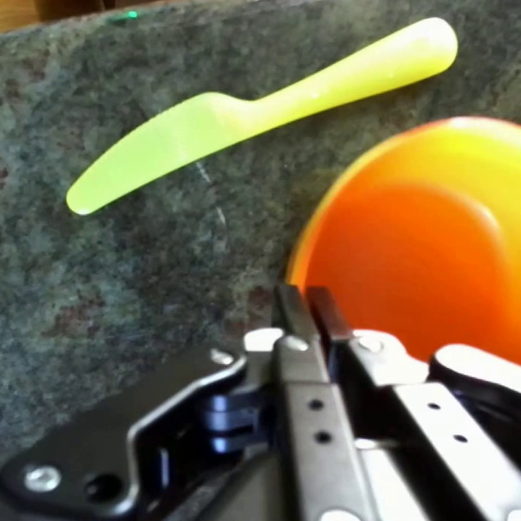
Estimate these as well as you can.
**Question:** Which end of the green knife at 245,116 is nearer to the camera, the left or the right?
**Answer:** left

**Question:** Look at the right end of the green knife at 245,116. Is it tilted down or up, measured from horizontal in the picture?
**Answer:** up

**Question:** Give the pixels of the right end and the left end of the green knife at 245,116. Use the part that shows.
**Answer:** 456,37 and 59,186

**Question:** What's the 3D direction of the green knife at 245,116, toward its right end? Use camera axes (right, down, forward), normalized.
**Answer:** x=0.90, y=-0.37, z=0.22

